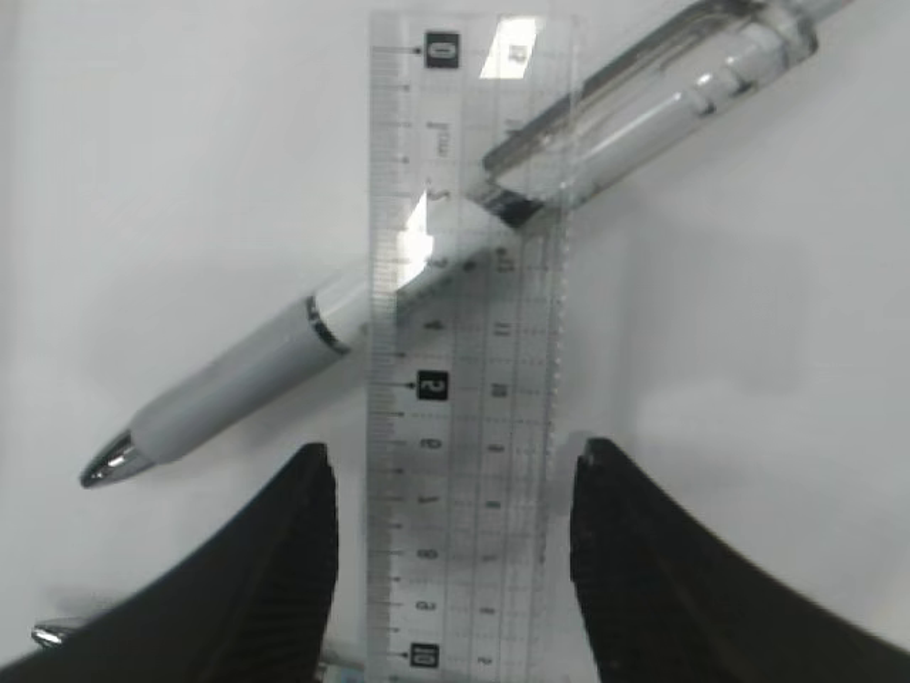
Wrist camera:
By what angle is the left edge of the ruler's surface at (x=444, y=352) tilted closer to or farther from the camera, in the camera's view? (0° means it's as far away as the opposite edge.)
3° farther from the camera
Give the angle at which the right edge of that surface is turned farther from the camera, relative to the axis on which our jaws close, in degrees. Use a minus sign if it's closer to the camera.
-3
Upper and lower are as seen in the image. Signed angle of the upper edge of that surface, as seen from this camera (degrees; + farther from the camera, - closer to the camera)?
-15
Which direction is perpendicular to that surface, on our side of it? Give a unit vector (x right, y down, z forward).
x=-0.03, y=0.24, z=-0.97
